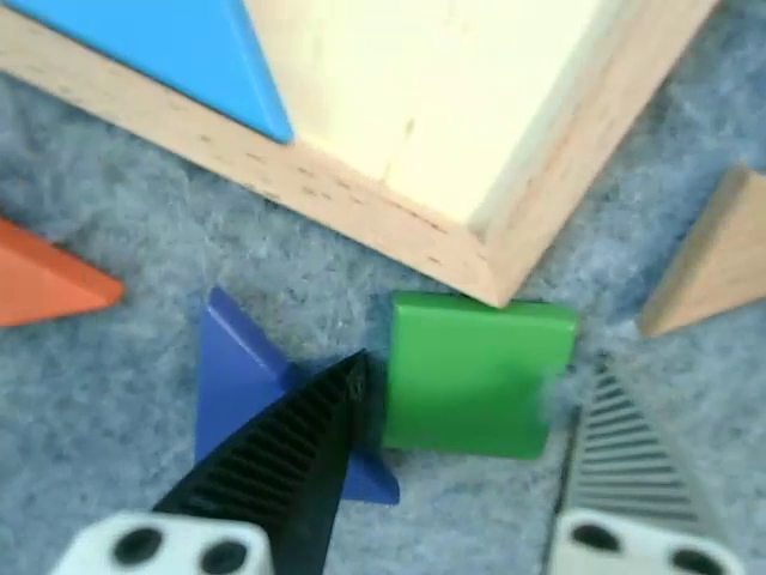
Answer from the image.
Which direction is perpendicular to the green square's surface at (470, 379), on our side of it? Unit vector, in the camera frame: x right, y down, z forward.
(-0.06, 0.40, -0.92)

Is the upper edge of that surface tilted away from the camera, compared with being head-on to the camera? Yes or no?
No

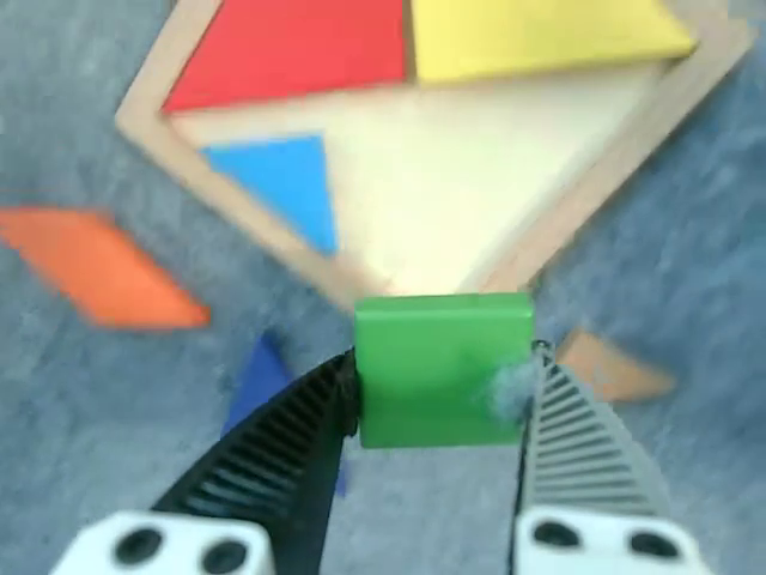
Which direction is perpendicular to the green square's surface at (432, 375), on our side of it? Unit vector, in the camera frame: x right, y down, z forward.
(-0.07, 0.25, -0.97)

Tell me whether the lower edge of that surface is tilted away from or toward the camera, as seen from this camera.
Away

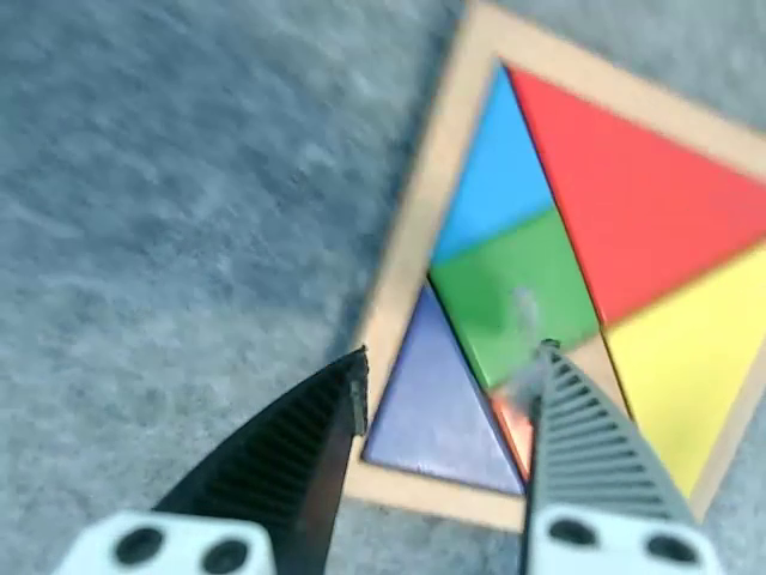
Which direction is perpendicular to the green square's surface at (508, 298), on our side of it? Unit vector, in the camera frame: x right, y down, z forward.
(0.19, 0.19, -0.96)

